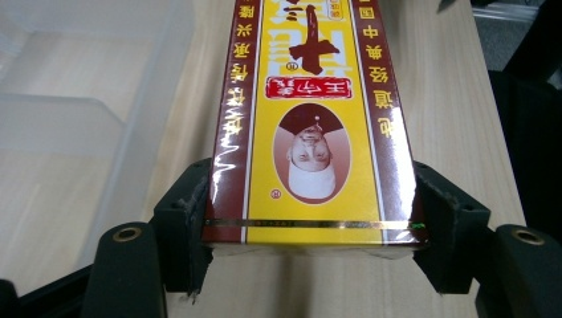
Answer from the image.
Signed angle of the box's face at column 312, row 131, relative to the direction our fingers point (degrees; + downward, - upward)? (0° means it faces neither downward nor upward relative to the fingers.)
-44

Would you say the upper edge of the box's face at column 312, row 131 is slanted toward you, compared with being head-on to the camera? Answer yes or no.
No

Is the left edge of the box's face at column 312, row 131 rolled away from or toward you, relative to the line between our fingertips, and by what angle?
0°

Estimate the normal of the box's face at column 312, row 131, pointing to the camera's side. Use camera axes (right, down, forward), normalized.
(0.00, -0.45, -0.89)

